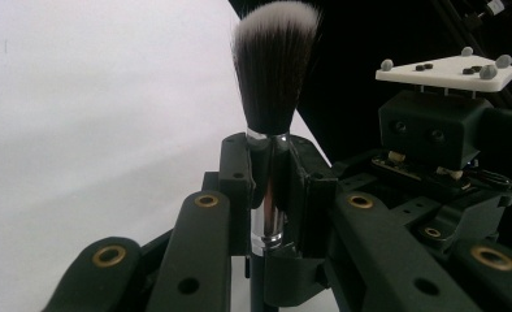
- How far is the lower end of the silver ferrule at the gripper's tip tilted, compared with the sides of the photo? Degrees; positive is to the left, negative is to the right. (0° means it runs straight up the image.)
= 1
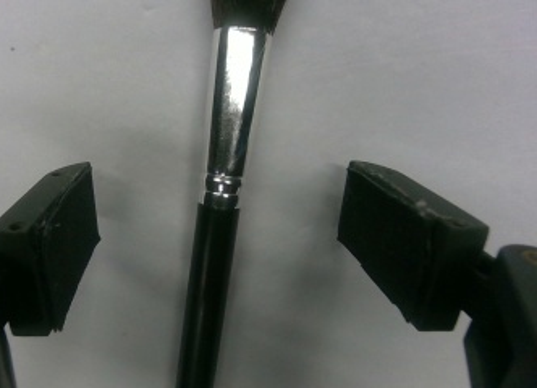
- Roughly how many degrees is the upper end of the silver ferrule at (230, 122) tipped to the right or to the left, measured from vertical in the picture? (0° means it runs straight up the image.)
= right by 6 degrees
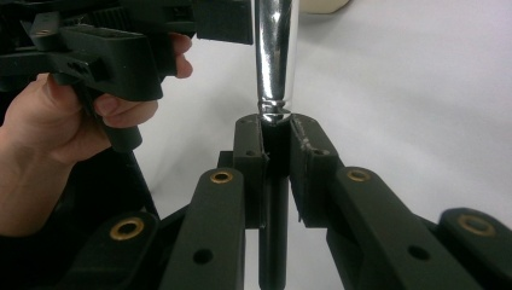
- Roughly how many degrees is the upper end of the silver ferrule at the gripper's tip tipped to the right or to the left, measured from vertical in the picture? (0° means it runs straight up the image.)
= 0 degrees
